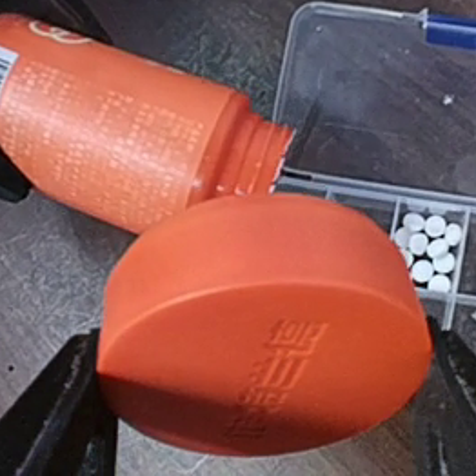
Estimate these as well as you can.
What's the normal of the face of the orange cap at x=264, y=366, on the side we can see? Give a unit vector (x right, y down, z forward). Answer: x=0.06, y=0.64, z=-0.76
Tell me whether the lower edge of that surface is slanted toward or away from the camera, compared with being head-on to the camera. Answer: away from the camera
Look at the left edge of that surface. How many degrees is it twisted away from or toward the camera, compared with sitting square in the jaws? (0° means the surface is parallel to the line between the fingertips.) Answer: toward the camera by 5°
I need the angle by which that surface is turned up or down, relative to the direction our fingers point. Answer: up by 2°
